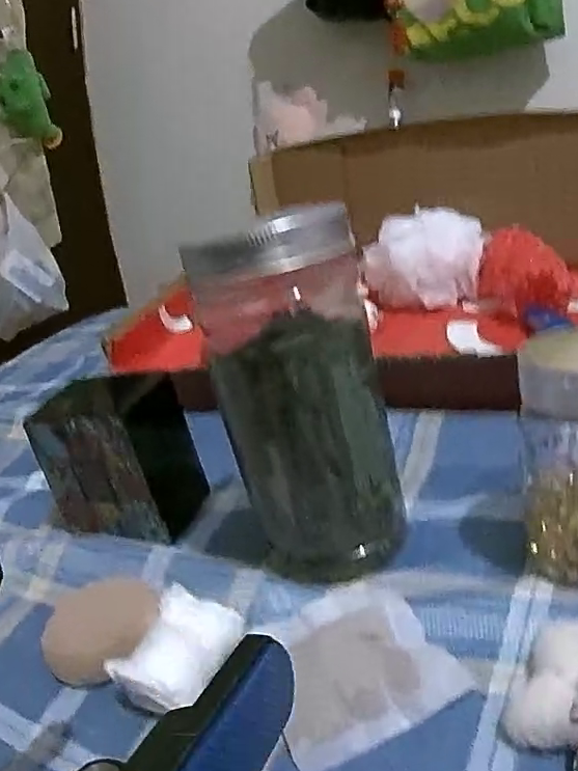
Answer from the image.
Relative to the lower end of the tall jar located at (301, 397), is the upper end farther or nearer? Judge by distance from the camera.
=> Nearer.
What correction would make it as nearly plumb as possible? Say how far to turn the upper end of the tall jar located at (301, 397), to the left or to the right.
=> Turn it 1° to the left.
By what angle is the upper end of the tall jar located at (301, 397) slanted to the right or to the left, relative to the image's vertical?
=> 13° to the left.
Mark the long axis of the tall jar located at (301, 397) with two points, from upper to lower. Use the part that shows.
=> (265, 214) and (349, 579)
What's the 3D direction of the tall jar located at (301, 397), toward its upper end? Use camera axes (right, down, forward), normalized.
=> [-0.22, -0.91, -0.34]
